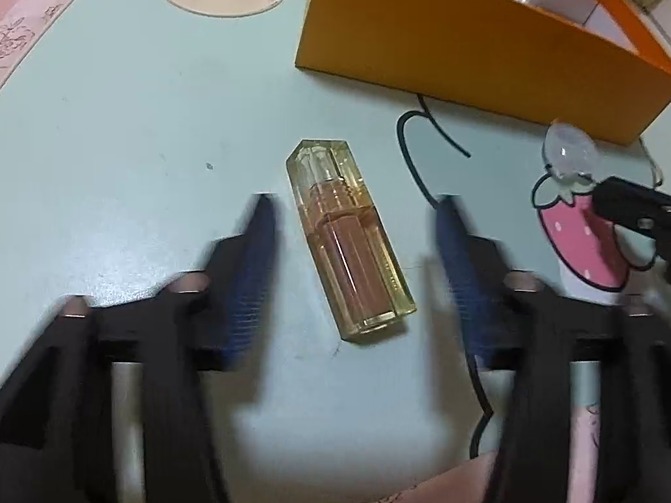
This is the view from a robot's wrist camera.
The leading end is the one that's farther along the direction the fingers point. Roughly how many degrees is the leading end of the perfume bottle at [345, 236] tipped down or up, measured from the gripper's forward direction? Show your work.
Ends: upper [308, 138]; lower [384, 332]
Axis, lower to upper (right, down, forward): [-0.33, -0.91, 0.26]
Fingers: [0.03, -0.59, 0.81]
Result: Up by 38°.
